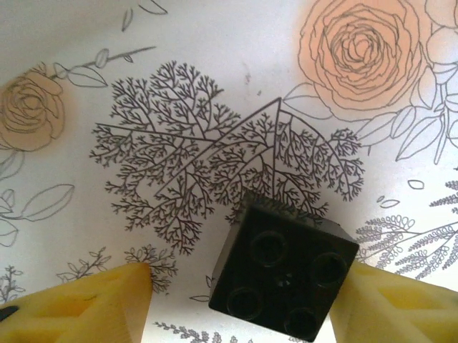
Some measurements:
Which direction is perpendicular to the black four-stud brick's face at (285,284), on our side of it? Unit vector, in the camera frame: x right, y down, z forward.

(-0.05, 0.10, -0.99)

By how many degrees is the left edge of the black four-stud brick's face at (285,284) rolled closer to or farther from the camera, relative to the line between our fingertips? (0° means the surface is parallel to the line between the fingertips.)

farther from the camera by 2°

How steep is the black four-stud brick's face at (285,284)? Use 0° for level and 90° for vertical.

4°

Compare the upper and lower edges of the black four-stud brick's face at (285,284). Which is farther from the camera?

the lower edge

